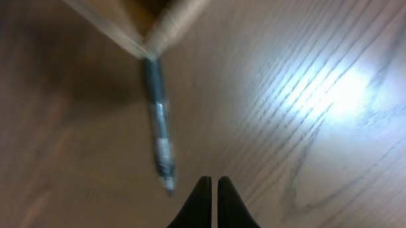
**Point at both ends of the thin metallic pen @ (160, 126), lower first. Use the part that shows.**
(169, 195) and (151, 58)

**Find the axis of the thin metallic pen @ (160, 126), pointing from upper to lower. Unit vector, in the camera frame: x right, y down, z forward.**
(0.05, 0.93, 0.35)

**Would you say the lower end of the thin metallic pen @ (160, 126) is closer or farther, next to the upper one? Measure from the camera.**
farther

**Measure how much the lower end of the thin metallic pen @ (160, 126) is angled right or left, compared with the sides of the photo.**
right by 7°

